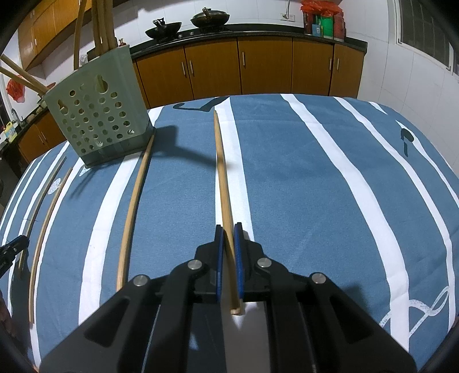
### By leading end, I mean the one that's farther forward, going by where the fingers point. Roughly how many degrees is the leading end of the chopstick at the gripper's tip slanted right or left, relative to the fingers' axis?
left by 6 degrees

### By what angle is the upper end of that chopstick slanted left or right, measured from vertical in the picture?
left by 6 degrees

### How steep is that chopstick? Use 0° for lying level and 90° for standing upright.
2 degrees

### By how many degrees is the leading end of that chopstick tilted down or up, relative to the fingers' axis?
up by 32 degrees

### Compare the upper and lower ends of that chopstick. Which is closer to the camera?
lower

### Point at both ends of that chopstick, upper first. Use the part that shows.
x=216, y=110 and x=236, y=314

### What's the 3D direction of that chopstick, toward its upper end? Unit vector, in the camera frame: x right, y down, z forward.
(-0.09, -0.72, 0.68)

